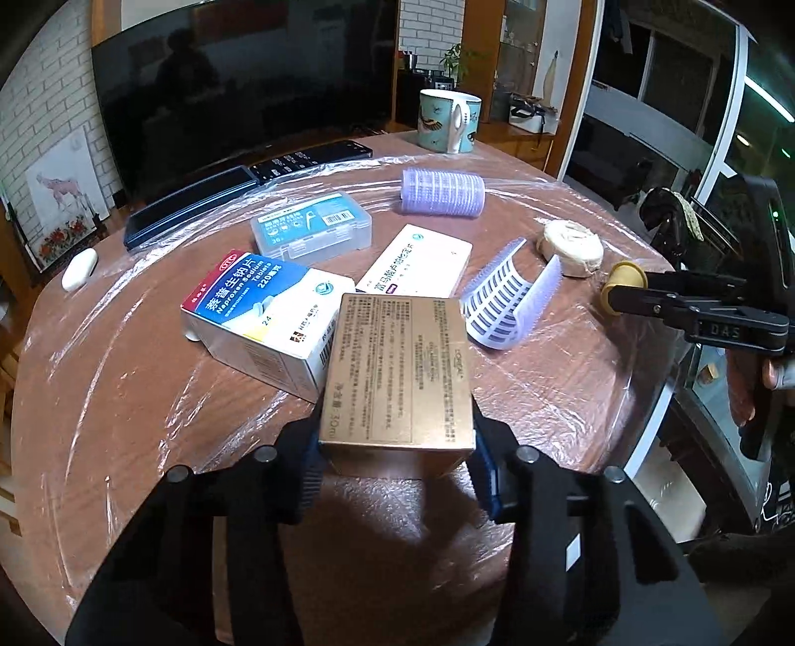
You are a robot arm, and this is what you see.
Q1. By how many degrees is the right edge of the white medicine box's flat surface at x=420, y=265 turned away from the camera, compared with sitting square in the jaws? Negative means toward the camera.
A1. 3

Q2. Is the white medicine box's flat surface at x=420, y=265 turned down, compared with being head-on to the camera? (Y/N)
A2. N

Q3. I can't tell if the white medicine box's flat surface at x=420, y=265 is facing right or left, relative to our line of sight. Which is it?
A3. right

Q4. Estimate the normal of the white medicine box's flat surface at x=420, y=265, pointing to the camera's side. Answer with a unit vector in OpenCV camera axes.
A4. (0.08, -0.61, -0.79)

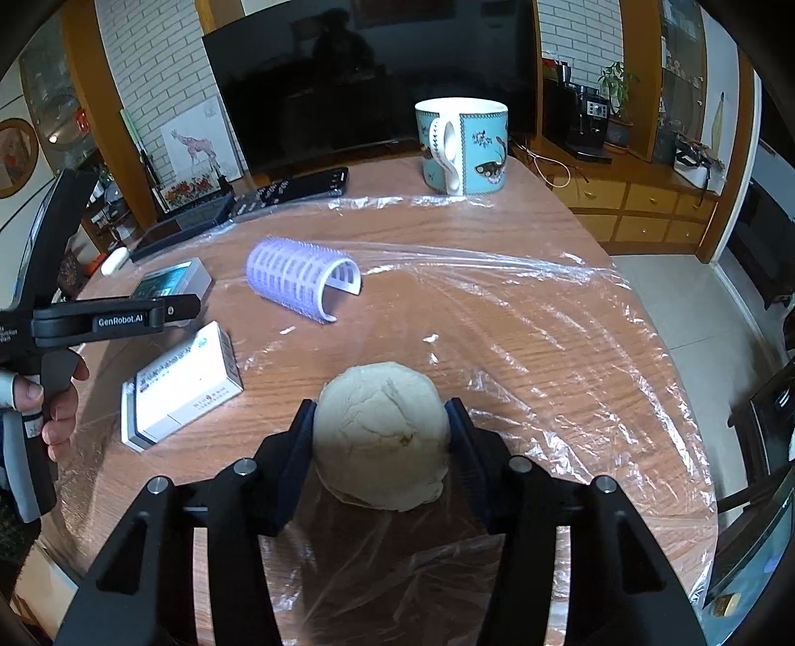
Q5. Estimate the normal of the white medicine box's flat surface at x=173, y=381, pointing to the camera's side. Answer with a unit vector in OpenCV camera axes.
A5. (-0.11, -0.61, -0.78)

